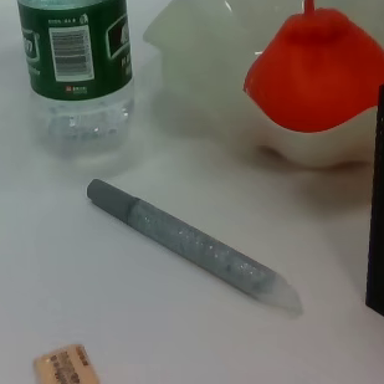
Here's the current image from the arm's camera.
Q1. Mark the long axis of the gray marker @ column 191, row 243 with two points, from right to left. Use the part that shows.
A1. column 304, row 306 and column 88, row 186

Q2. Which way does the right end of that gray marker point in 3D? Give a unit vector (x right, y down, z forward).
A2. [0.77, 0.37, -0.52]

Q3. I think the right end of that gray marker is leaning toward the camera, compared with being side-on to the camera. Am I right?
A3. yes

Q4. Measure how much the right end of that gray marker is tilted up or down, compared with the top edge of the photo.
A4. down by 29°

